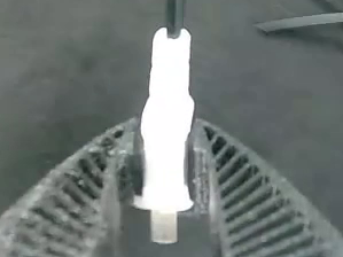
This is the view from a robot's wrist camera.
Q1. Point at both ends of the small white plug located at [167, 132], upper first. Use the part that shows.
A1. [172, 28] and [162, 242]

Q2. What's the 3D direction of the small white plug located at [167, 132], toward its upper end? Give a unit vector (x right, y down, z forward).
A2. x=0.04, y=-0.99, z=0.09

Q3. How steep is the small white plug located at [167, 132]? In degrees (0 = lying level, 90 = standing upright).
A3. 6°.

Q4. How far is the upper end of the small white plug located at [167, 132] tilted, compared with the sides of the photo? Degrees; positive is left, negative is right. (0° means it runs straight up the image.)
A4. -3

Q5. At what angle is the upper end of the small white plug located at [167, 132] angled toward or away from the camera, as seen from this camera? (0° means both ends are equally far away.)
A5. 5° away.

